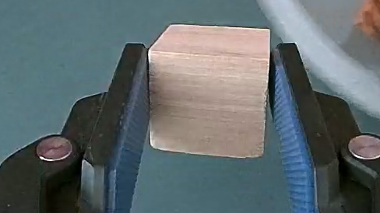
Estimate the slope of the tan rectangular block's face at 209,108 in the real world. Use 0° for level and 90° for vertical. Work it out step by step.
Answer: Normal (right, down, forward): x=-0.23, y=0.59, z=-0.77
Up: x=0.03, y=-0.42, z=-0.91
Result: 64°
